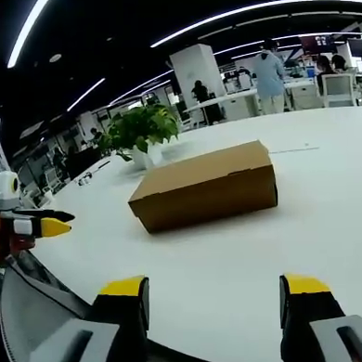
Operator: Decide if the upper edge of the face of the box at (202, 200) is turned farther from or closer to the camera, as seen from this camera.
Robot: closer
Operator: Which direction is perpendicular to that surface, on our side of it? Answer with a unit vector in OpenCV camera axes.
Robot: (-0.18, 0.48, -0.86)
